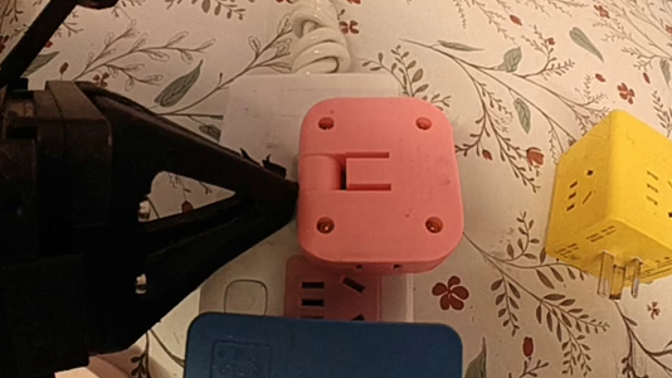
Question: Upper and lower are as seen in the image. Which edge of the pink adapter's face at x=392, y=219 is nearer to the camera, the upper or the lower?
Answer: lower

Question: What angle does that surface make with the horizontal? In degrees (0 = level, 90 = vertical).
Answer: 7 degrees

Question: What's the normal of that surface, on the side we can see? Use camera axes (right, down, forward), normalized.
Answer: [-0.03, -0.43, -0.90]

